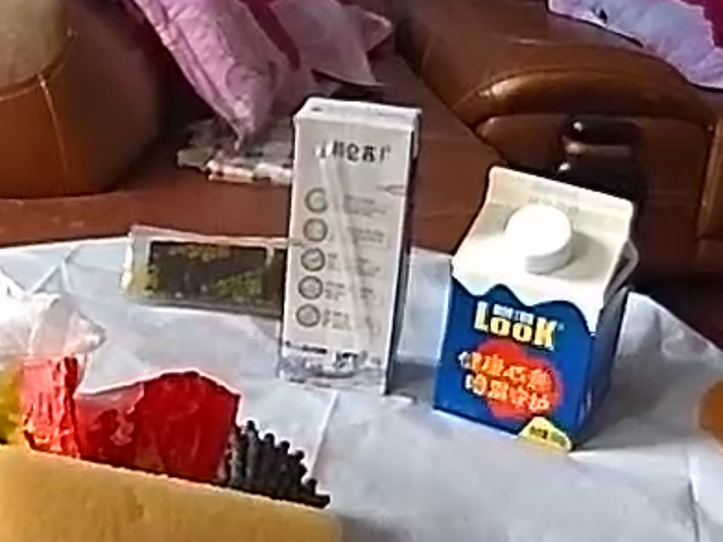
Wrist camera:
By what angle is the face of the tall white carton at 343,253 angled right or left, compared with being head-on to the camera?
Left by 9 degrees.

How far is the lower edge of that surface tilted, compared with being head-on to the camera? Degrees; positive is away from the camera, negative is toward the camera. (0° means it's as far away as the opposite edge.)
19

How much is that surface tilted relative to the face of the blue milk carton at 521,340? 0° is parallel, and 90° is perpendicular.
17 degrees.

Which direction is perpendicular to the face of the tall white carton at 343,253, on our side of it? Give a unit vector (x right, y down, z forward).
x=-0.13, y=0.34, z=-0.93

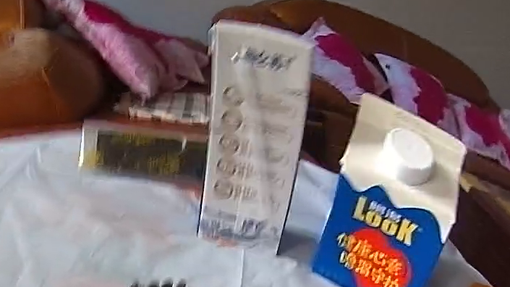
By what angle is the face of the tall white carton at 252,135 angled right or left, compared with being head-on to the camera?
Left by 1 degree.

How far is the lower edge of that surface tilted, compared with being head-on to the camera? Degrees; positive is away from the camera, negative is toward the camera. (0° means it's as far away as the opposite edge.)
16

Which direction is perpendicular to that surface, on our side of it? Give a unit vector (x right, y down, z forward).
x=-0.01, y=0.29, z=-0.96

